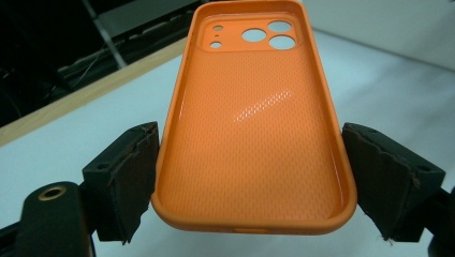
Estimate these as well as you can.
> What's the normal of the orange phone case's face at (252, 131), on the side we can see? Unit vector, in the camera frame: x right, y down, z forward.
x=-0.10, y=-0.54, z=-0.84
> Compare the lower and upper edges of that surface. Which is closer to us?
The lower edge.
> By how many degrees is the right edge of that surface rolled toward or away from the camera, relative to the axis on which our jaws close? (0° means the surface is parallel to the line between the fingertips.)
6° toward the camera.
